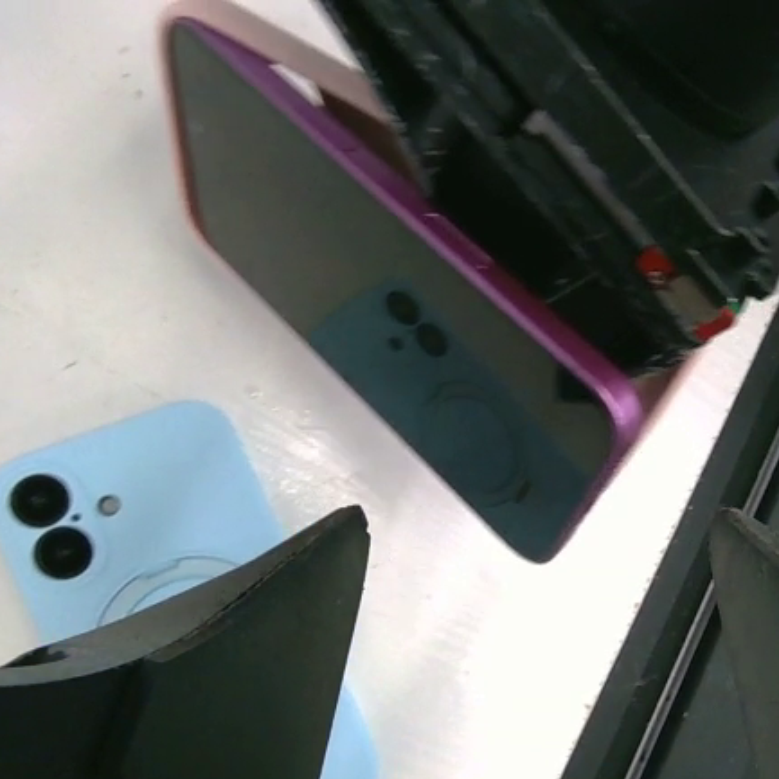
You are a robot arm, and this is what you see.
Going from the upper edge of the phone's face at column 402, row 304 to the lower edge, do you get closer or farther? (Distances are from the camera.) Farther
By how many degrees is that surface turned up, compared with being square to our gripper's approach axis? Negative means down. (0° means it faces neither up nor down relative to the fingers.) 14
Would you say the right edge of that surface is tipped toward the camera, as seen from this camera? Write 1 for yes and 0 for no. 1
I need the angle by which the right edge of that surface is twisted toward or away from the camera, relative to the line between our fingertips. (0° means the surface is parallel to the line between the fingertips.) 39° toward the camera
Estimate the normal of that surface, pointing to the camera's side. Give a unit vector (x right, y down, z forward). (-0.76, 0.43, -0.49)
